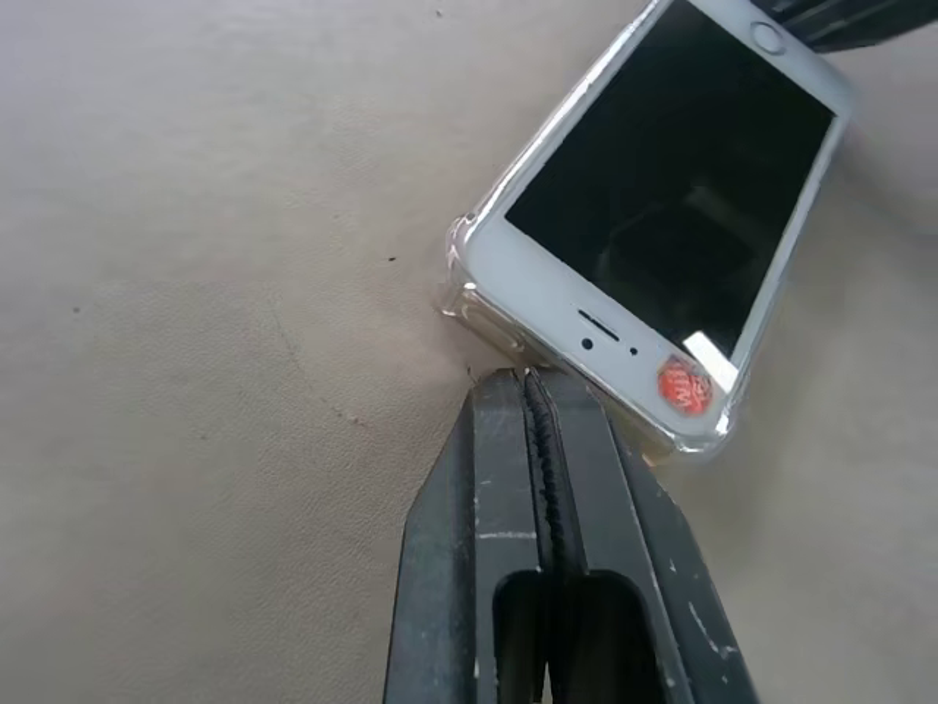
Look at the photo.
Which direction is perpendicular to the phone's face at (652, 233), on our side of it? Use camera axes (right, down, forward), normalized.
(0.26, -0.28, -0.92)
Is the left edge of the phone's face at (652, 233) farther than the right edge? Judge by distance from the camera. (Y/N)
N
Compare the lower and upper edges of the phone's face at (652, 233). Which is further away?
upper
